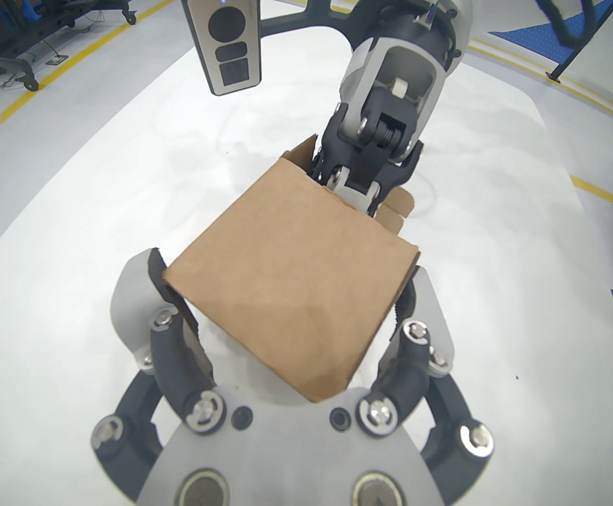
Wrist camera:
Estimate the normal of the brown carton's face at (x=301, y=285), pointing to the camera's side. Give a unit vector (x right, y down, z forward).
(0.17, -0.32, -0.93)

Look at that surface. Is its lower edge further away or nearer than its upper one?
nearer

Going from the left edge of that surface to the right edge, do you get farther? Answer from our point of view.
yep

